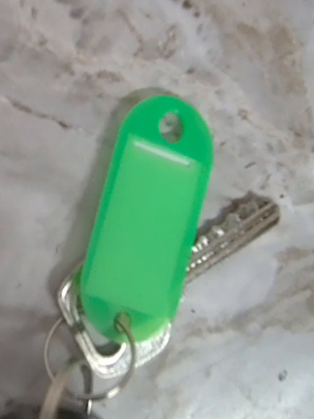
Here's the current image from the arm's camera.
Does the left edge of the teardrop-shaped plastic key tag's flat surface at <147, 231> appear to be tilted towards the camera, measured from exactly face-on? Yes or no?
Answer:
yes
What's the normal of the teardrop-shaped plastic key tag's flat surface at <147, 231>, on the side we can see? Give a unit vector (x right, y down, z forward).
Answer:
(0.42, 0.05, -0.91)
